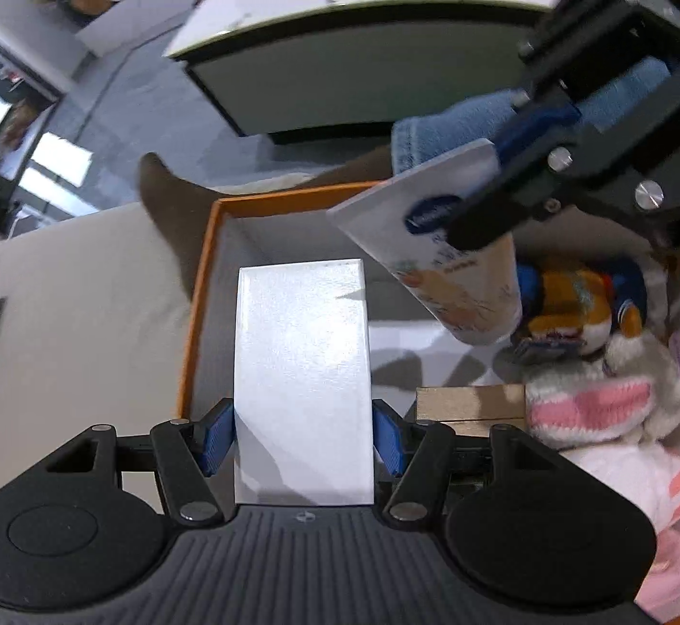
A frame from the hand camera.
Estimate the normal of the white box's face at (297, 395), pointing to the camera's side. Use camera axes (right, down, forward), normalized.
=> x=-0.06, y=-0.27, z=-0.96
